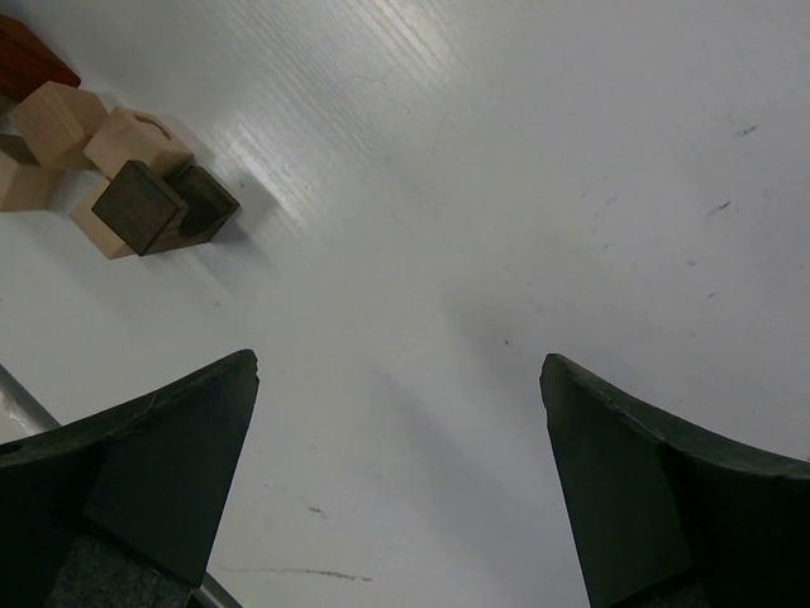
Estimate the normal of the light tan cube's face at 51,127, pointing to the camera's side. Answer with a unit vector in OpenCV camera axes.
[-0.14, 0.20, -0.97]
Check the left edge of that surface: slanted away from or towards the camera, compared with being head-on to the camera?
away
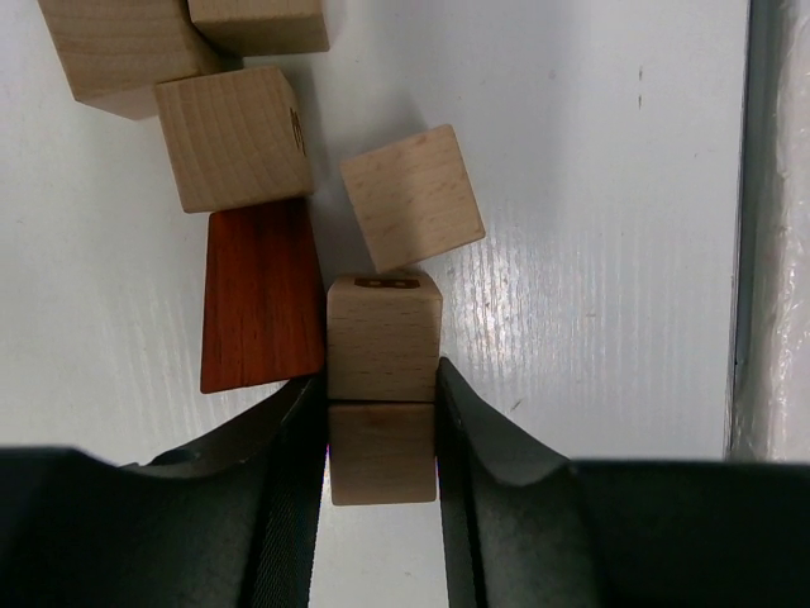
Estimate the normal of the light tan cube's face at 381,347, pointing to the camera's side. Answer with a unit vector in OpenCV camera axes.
[0.07, 0.15, -0.99]
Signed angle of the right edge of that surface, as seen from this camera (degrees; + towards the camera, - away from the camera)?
-2
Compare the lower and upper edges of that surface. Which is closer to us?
upper
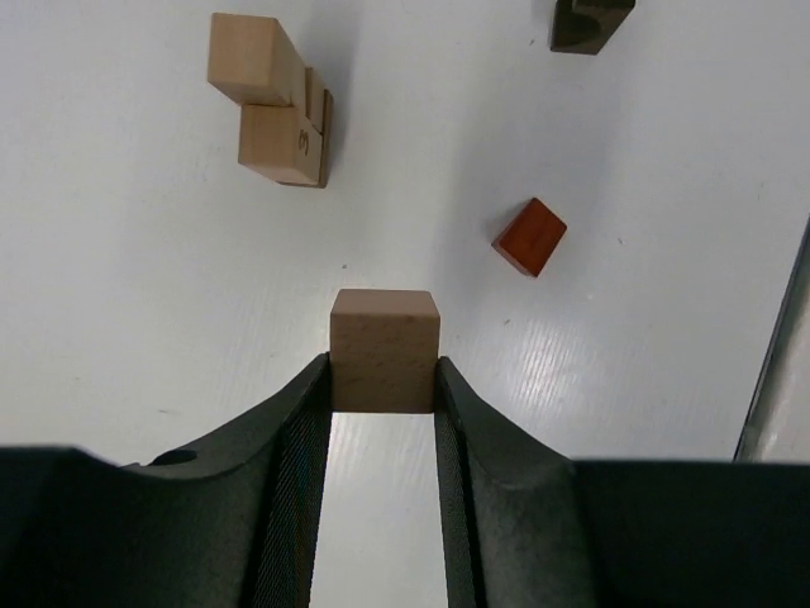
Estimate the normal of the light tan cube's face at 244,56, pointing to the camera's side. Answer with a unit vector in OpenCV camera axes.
[-0.06, 0.08, -1.00]
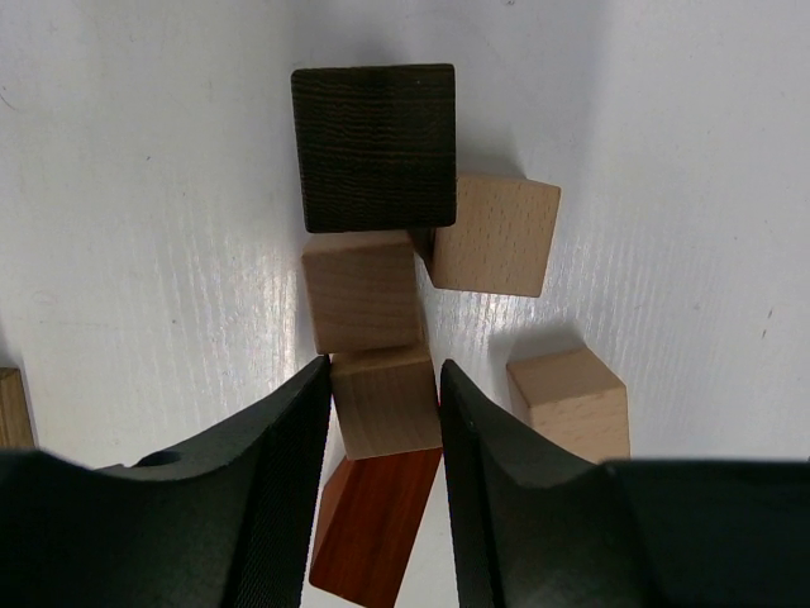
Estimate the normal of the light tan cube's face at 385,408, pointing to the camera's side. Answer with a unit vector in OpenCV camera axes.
[0.10, 0.26, -0.96]
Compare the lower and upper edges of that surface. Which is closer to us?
upper
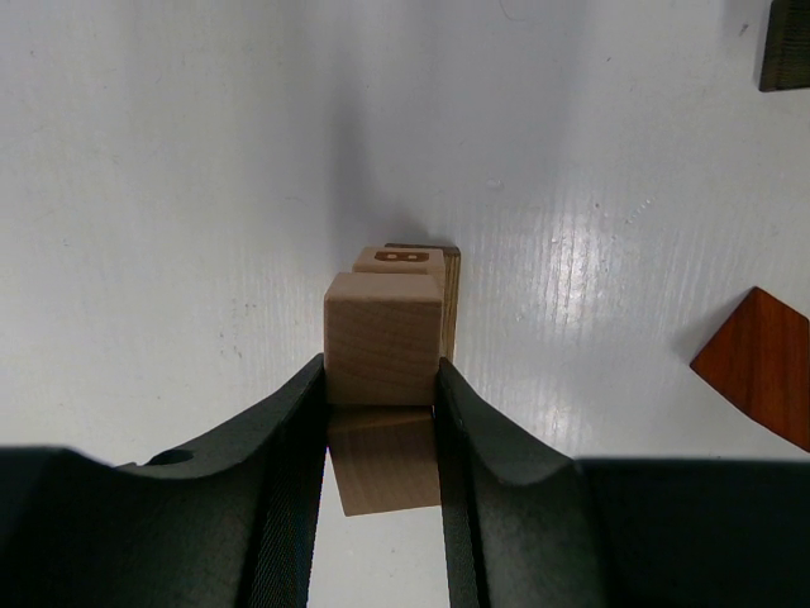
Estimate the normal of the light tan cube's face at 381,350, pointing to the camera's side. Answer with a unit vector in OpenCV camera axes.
[-0.05, 0.29, -0.96]
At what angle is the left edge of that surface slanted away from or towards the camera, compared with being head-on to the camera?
away by 6 degrees
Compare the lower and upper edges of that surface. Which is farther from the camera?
lower
